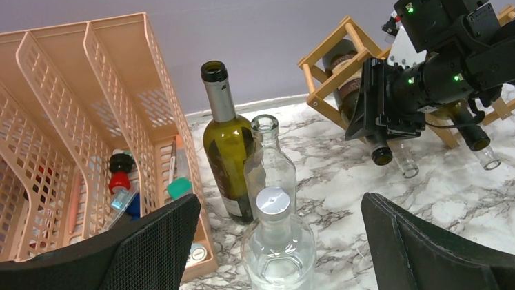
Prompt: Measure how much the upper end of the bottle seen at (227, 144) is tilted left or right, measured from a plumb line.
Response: right by 6°

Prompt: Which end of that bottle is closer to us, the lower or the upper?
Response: upper

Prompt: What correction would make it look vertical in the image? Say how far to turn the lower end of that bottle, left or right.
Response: turn it left by 7°

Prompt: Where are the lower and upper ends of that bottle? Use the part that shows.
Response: (236, 225) and (217, 61)

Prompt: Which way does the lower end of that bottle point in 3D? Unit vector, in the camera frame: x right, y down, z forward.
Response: x=0.03, y=0.79, z=0.61

